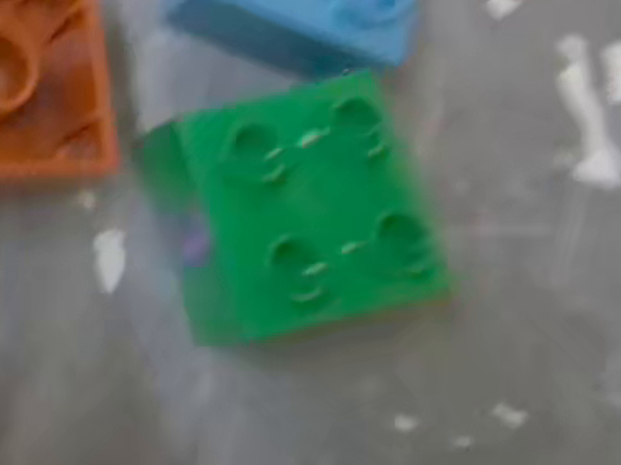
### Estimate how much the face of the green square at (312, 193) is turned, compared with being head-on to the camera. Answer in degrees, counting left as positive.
-25

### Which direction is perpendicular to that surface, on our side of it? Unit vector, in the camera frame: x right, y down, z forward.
x=0.42, y=-0.14, z=-0.90

